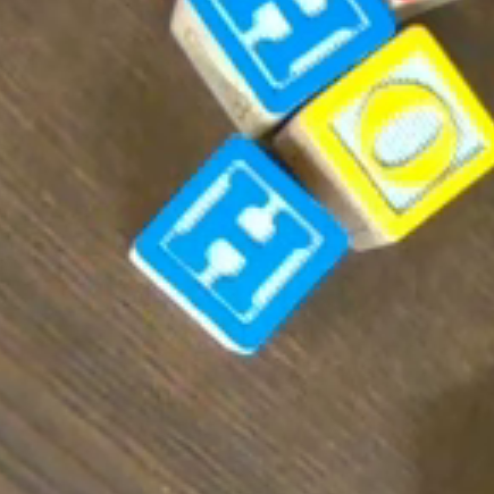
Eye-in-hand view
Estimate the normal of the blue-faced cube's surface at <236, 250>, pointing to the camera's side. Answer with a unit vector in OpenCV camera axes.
[0.13, -0.05, -0.99]
